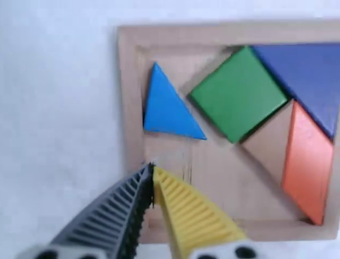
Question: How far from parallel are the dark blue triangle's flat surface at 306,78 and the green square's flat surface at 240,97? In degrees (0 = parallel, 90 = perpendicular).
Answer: 2°.

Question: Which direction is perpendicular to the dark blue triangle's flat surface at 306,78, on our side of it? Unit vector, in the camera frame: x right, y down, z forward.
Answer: x=0.02, y=0.22, z=-0.98

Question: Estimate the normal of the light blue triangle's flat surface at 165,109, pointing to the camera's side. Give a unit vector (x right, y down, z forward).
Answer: x=-0.02, y=0.21, z=-0.98

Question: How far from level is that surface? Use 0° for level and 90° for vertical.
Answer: 2°.

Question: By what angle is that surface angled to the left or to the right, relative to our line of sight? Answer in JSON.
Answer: {"direction": "left", "degrees": 2}

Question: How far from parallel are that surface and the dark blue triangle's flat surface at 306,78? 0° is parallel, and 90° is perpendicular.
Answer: 2°.

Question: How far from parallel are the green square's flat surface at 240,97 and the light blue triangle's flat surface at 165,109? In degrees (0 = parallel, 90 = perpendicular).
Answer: 2°.

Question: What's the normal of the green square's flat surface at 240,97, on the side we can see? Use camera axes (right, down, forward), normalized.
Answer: x=-0.01, y=0.24, z=-0.97

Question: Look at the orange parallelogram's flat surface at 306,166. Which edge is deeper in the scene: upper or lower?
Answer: The lower edge.

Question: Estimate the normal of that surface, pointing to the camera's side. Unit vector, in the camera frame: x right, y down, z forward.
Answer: x=0.03, y=0.28, z=-0.96

